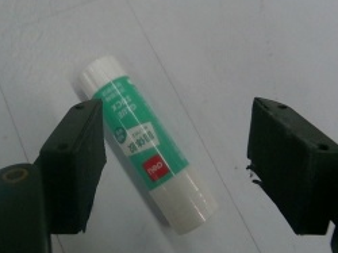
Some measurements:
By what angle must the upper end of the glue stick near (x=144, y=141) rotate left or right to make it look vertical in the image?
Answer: turn it 33 degrees right
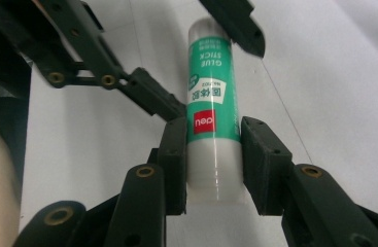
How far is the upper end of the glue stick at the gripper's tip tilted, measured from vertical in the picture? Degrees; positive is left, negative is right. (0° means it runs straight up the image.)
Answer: 2
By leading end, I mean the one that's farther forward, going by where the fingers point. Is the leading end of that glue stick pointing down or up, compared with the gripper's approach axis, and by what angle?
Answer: 53 degrees up
